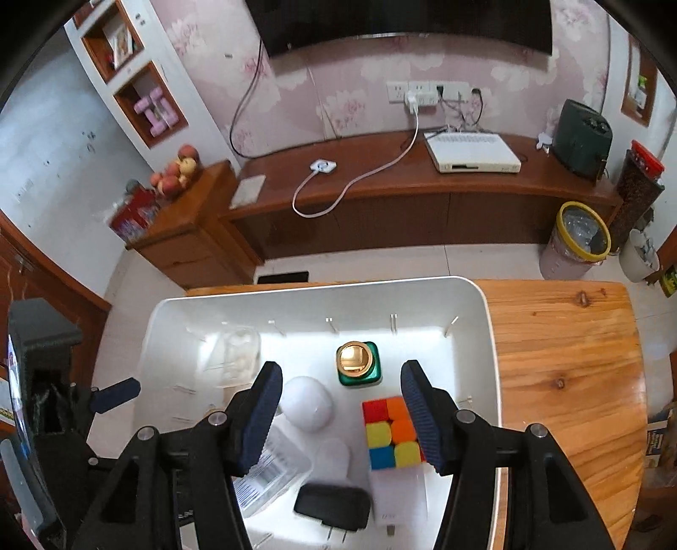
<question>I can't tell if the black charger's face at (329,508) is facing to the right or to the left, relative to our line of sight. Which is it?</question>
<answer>Left</answer>
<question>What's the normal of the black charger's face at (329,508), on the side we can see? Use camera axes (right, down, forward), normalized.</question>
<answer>(-0.20, -0.57, -0.80)</answer>
